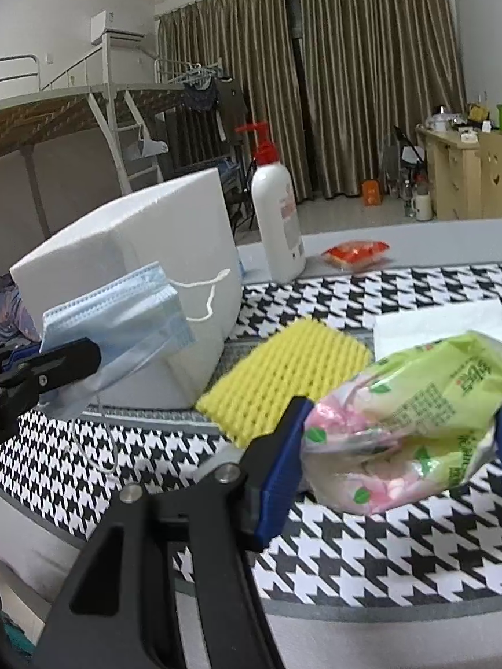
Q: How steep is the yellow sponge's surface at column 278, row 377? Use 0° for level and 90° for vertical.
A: 24 degrees
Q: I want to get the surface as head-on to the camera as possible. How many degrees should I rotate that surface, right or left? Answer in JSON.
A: {"turn": "left", "degrees": 7}
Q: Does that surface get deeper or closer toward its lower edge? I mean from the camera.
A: Closer
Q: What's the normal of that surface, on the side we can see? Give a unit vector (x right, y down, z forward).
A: x=0.06, y=-0.70, z=-0.71
